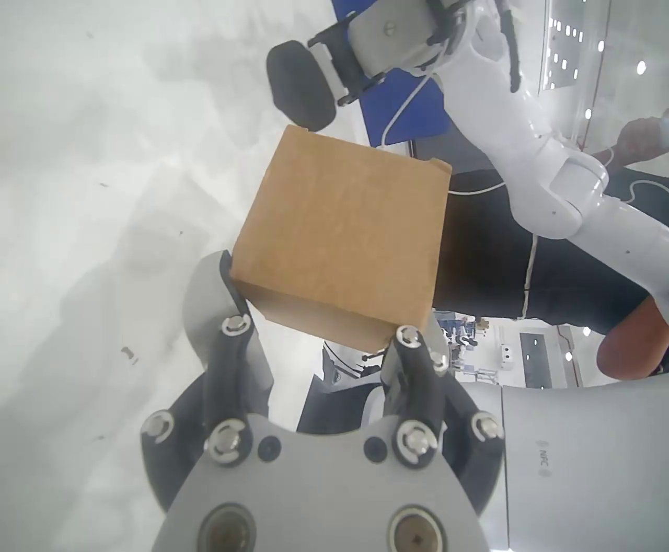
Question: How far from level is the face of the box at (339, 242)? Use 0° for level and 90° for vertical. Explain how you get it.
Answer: Normal (right, down, forward): [0.05, -0.27, -0.96]
Up: [0.90, 0.00, -0.43]
Result: 63°.

